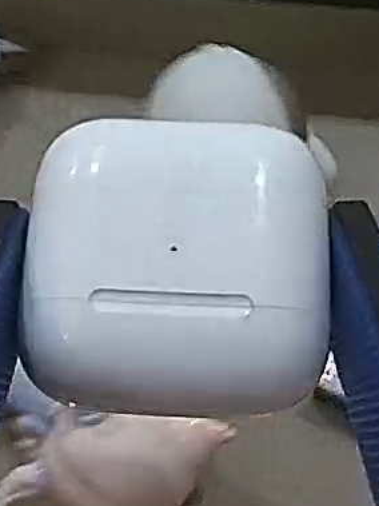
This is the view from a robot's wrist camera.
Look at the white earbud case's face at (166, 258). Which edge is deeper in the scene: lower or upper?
upper
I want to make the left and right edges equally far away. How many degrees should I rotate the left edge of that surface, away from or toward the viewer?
turn it away from the viewer by 1°
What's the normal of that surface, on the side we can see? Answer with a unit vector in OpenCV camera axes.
(0.04, -0.32, -0.95)
